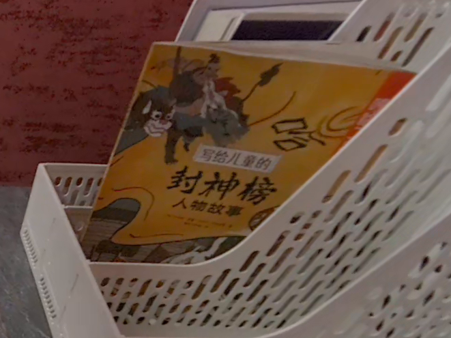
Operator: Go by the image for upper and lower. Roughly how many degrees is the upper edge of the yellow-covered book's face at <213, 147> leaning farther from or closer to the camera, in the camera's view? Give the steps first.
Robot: Normal (right, down, forward): (0.24, 0.48, -0.84)
Result: Closer by 28 deg
